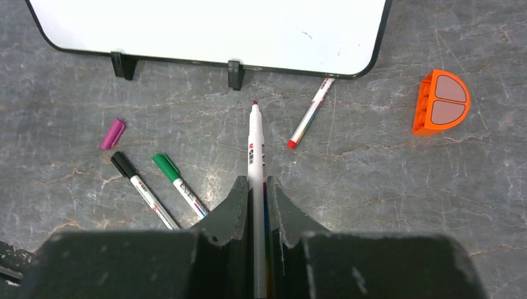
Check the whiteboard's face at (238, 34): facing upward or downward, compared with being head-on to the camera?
downward
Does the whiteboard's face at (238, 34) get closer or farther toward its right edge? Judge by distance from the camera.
closer
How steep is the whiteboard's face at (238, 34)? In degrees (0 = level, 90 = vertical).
46 degrees
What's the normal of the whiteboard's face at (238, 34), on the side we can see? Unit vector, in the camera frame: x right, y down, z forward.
[-0.23, 0.57, -0.79]
